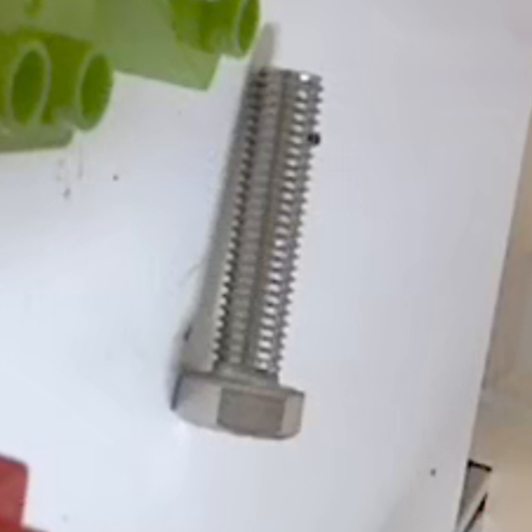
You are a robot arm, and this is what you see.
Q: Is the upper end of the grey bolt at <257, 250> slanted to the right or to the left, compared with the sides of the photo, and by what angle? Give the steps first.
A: Ends: upper <288, 66>; lower <226, 433>
Result: 10° to the right
